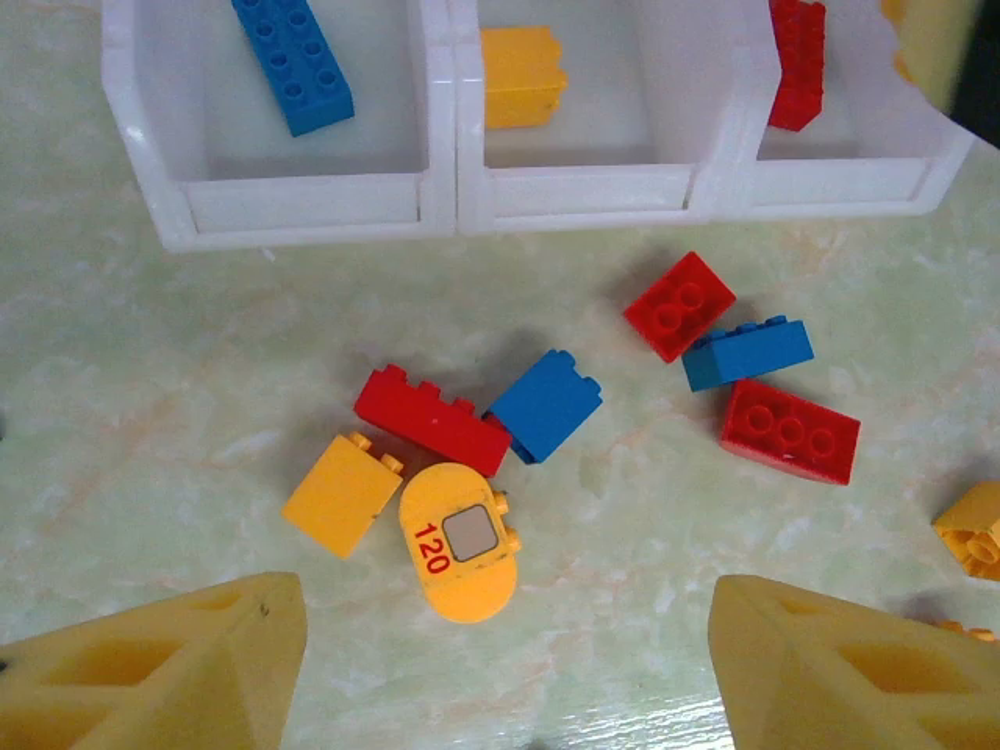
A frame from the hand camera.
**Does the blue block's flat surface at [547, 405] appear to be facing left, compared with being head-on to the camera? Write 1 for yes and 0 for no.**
0

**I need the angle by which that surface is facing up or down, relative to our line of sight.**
Up by 6 degrees.

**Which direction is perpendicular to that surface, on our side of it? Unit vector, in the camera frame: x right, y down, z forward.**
x=0.14, y=-0.15, z=-0.98

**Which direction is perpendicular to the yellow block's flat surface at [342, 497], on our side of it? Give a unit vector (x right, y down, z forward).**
x=0.15, y=-0.15, z=-0.98

